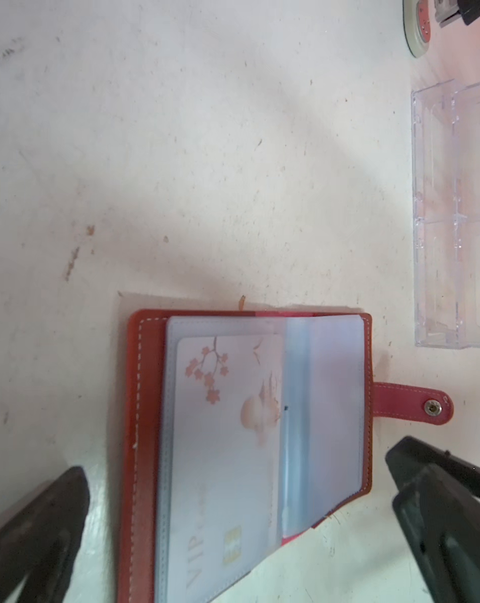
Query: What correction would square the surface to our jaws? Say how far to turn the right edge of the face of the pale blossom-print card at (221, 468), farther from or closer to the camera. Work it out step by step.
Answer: Normal (right, down, forward): [0.67, 0.02, -0.75]
Line between the fingertips: [1.00, 0.00, -0.03]
Result: Turn it closer to the camera by 43°.
